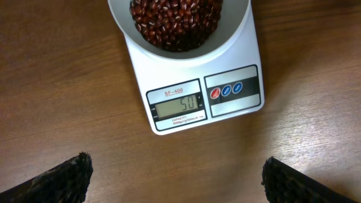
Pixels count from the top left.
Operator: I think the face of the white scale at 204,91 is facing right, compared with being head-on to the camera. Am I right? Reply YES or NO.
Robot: YES
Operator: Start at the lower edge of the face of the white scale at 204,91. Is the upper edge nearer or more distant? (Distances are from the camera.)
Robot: nearer
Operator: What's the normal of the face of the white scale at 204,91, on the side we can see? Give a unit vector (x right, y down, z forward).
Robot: (0.08, 0.25, -0.96)
